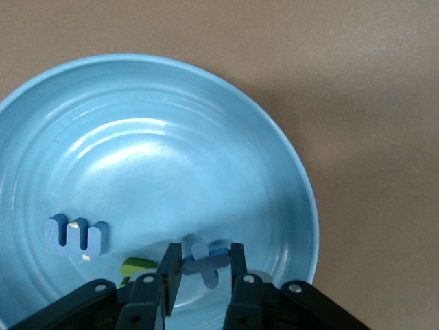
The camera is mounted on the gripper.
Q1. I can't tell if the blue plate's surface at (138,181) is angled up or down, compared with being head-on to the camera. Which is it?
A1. down

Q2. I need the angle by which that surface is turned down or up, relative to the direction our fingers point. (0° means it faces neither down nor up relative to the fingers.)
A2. 6° down

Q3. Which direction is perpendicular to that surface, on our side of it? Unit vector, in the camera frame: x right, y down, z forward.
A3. x=-0.02, y=0.19, z=-0.98

